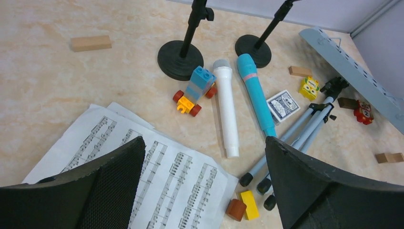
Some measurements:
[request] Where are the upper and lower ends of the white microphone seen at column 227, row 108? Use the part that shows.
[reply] column 220, row 59 and column 233, row 157
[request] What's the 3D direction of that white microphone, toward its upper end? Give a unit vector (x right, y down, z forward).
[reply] (-0.08, -0.94, 0.33)
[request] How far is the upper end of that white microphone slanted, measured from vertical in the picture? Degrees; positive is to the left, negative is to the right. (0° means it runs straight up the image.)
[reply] 7
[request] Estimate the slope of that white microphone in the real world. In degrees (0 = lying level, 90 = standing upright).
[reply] 6 deg
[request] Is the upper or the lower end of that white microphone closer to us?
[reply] Lower
